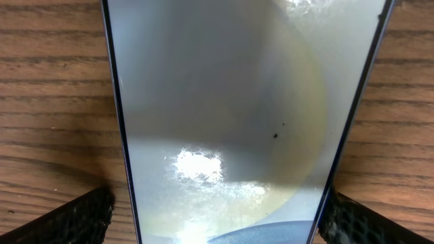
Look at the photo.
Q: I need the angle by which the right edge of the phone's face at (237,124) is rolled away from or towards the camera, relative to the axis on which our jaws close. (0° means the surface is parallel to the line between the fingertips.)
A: 1 degree towards
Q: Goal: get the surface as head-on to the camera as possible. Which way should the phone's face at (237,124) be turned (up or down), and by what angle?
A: turn it 24 degrees up
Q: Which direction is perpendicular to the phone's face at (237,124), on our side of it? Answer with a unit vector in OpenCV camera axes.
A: [-0.03, 0.40, -0.92]
